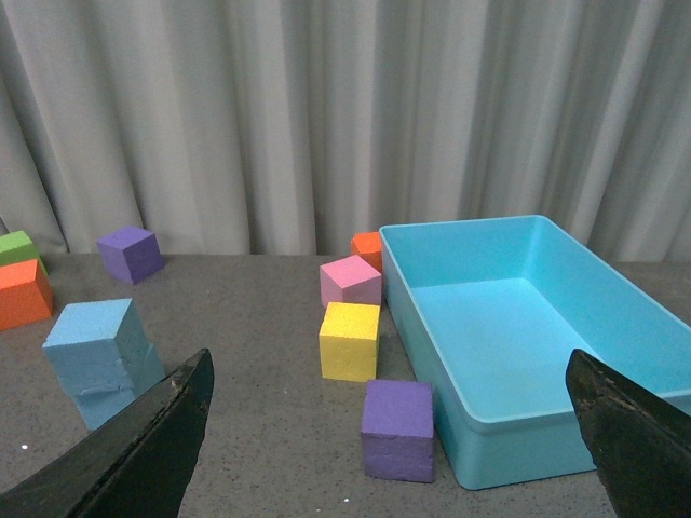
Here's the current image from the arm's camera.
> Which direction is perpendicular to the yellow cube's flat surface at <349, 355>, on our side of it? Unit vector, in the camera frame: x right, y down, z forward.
x=-0.15, y=0.55, z=-0.82
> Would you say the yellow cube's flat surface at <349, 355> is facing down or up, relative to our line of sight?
down
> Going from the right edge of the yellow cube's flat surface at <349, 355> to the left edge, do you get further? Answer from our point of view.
yes
